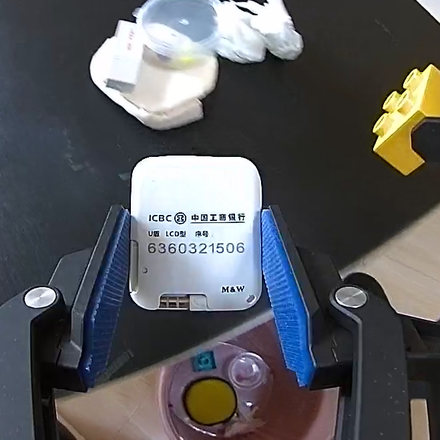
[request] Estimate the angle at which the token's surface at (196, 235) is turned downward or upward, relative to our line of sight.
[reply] 2° up
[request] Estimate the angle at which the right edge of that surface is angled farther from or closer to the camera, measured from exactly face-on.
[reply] 1° farther
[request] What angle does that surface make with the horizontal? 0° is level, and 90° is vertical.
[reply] 20°
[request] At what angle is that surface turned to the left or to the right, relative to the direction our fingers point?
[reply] 0°
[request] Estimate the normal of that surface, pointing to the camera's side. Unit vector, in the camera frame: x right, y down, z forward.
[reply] (0.07, -0.08, -0.99)
